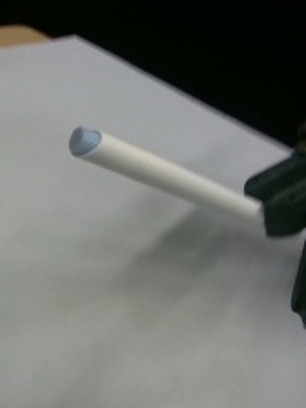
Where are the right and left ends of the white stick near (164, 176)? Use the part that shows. (268, 218) and (70, 138)
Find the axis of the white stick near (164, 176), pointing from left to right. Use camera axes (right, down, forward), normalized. (0.72, 0.26, 0.64)
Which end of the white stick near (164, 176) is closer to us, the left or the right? the left end
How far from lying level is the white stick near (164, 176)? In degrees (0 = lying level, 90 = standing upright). 15°
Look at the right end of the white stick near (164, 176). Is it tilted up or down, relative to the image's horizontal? down
